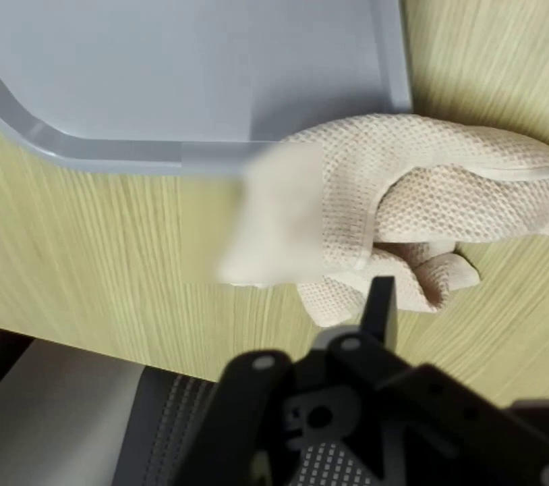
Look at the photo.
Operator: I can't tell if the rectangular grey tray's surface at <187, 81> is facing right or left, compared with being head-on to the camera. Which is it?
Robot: Left
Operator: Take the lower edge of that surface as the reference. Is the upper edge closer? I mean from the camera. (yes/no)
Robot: Yes
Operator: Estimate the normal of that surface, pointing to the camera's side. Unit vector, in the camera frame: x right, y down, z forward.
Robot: x=-0.33, y=0.72, z=-0.60
